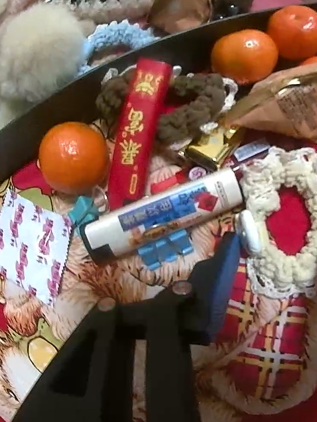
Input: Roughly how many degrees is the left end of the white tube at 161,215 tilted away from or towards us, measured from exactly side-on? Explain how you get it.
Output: Ends: left 86,248; right 238,182
Axis, right to left (right, down, forward): (-0.92, 0.39, 0.01)
Result: 0°
